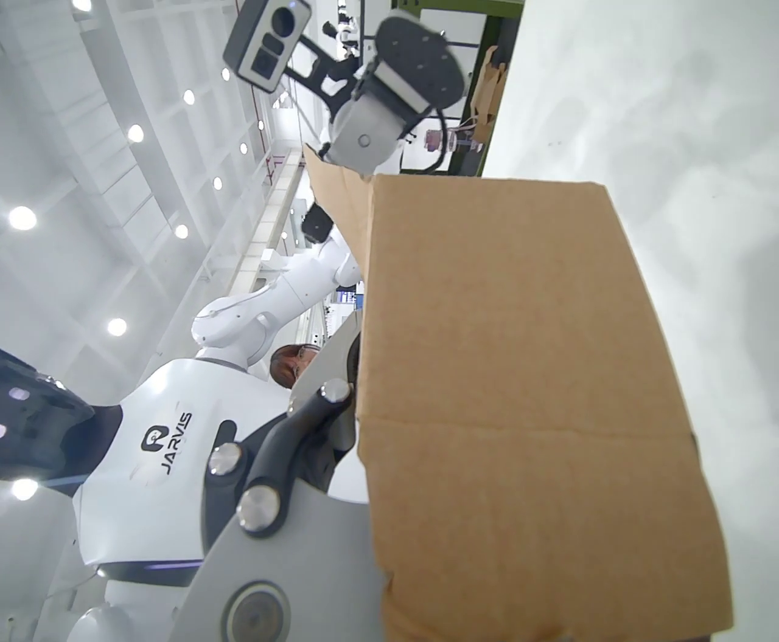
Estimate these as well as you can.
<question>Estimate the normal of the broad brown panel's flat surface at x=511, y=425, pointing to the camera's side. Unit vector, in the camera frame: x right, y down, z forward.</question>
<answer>[0.02, -0.46, -0.89]</answer>
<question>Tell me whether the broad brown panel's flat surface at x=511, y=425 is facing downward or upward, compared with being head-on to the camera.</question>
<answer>up</answer>
